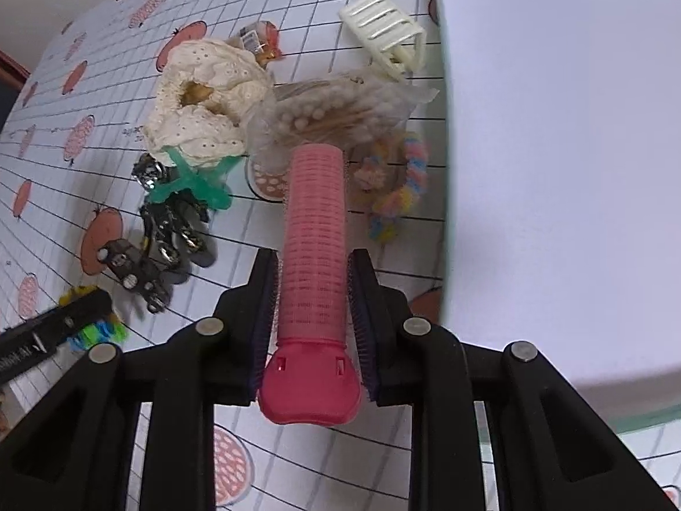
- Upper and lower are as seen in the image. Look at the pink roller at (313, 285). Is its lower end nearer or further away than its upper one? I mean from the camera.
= Nearer.
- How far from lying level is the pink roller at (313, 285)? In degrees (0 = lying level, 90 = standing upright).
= 15°.
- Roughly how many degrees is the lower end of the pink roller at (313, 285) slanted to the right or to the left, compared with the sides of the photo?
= 2° to the left.
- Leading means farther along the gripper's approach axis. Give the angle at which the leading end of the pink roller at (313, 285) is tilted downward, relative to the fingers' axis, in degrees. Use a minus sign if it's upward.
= -33
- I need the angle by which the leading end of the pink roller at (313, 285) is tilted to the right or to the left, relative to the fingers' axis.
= 3° to the right.
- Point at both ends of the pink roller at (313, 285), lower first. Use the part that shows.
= (307, 425) and (318, 143)
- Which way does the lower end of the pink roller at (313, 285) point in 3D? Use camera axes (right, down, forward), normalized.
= (0.01, 0.89, -0.46)
